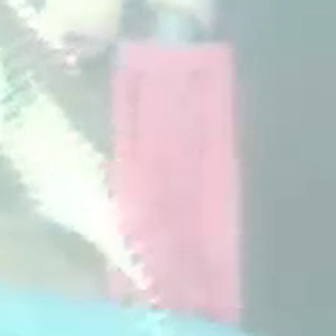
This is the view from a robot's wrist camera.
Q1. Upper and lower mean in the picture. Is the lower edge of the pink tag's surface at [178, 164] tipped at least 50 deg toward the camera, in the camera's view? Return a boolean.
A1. false

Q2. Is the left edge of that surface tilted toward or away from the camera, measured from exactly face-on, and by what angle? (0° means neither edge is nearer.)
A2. 5 deg toward

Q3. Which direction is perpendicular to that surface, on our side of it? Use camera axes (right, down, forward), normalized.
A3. [0.07, -0.47, -0.88]

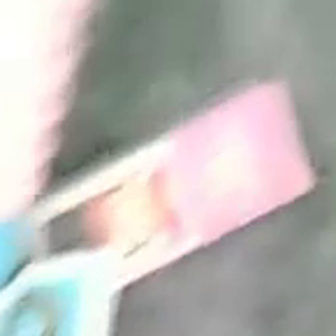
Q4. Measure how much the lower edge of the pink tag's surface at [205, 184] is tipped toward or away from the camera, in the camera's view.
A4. 2 deg toward

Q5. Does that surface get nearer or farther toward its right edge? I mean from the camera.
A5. farther

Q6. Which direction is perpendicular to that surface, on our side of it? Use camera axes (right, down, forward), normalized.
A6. [0.35, -0.05, -0.94]

